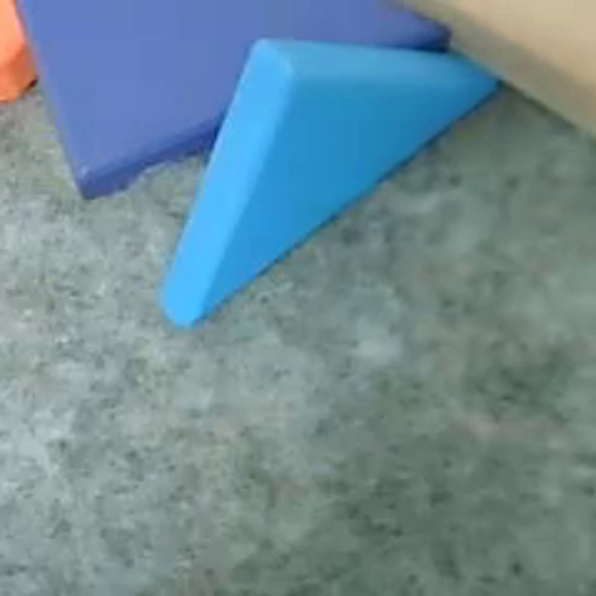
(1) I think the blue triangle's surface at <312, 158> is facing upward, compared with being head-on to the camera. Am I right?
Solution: No.
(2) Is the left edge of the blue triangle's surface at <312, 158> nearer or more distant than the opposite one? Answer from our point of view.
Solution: Nearer.
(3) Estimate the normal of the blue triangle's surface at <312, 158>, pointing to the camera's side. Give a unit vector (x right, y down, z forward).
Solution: x=0.57, y=0.64, z=-0.52
